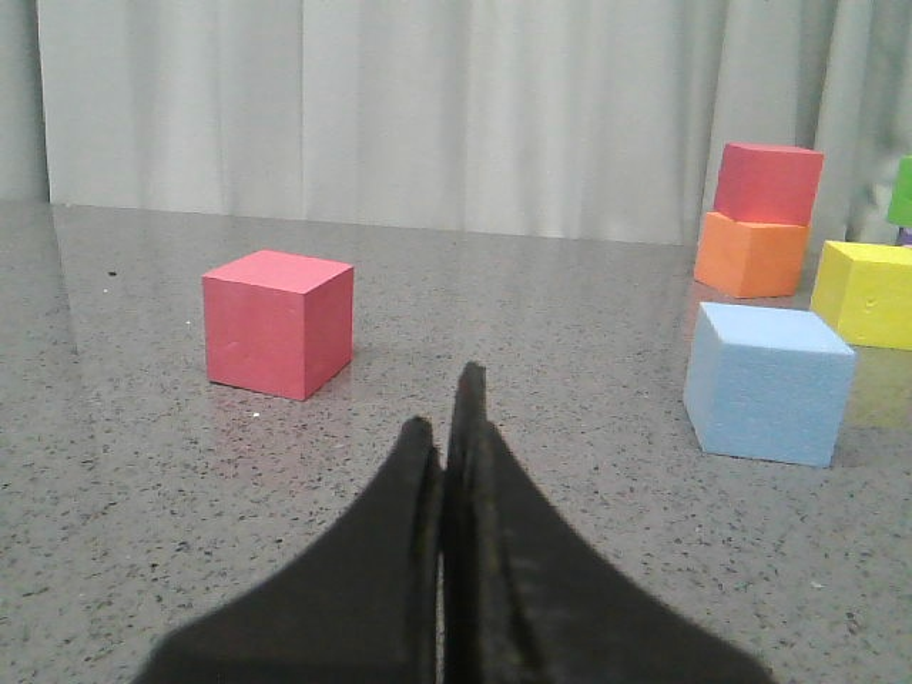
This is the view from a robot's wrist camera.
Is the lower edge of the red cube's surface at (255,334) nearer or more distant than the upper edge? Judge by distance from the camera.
more distant
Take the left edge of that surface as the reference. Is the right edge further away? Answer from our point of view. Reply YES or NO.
NO
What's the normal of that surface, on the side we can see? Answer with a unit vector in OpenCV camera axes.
x=-0.30, y=0.34, z=-0.89
